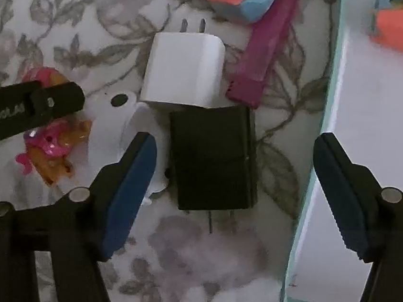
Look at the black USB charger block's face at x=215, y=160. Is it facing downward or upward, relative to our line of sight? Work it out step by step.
Normal (right, down, forward): [-0.32, 0.12, -0.94]
Result: Down.
